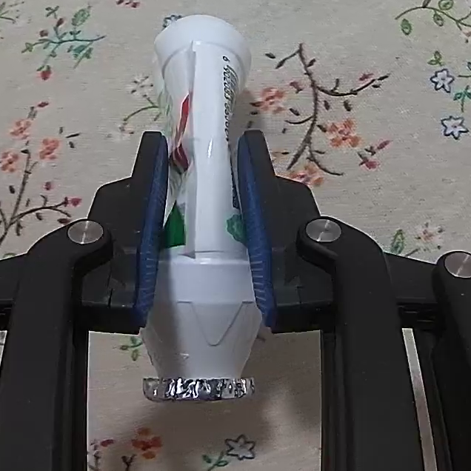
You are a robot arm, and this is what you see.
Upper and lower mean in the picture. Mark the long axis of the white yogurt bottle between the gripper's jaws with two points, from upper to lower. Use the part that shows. column 198, row 15 and column 204, row 401
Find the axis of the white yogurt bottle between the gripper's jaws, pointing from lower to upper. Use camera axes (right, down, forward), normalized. x=-0.06, y=-0.89, z=0.45
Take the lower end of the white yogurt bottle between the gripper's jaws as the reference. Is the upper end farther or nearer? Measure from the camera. Farther
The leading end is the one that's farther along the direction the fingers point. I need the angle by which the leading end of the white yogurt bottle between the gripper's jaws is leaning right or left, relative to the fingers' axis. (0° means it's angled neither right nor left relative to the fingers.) Left by 1 degree
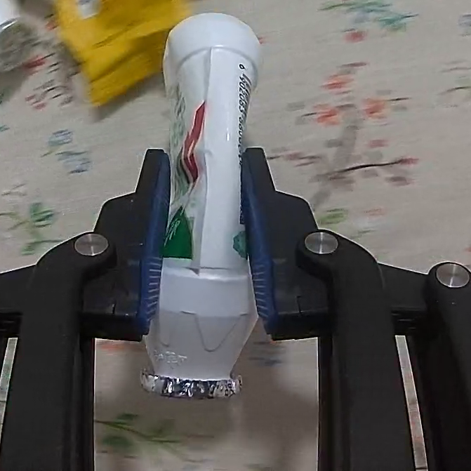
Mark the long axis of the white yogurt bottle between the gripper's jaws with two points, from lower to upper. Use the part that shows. column 198, row 398 and column 214, row 12
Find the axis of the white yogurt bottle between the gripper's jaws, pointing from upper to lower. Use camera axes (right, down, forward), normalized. x=0.00, y=0.93, z=-0.36
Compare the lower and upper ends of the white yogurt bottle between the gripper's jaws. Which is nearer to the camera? The lower end
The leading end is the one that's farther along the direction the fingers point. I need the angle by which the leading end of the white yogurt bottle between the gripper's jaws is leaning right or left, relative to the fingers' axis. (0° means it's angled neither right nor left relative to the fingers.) Right by 2 degrees
